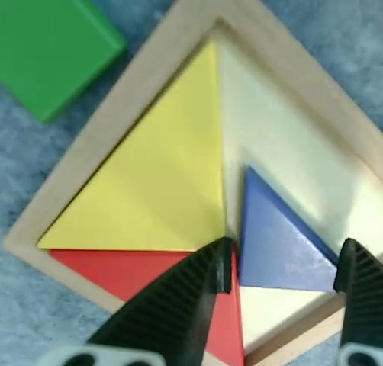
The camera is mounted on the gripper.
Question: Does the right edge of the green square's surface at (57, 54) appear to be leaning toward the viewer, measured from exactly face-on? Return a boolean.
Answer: True

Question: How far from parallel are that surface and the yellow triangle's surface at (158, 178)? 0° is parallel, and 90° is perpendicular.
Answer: 1°

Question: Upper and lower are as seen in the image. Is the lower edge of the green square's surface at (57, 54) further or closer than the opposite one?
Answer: Further

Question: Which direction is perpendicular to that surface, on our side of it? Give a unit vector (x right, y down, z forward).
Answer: [-0.15, 0.43, -0.89]

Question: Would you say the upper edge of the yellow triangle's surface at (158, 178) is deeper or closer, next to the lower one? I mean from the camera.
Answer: Closer

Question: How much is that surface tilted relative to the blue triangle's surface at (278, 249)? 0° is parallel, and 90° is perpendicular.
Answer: 2°

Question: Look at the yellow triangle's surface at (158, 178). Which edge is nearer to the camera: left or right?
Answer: Right

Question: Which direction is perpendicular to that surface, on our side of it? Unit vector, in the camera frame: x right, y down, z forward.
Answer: [-0.17, 0.43, -0.88]

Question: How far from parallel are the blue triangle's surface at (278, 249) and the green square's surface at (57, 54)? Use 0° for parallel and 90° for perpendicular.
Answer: 3°

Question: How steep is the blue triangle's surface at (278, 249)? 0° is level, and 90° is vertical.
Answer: 5°

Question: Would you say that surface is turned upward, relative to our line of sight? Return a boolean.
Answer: False

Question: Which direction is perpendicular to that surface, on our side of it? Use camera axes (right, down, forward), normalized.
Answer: [-0.19, 0.41, -0.89]

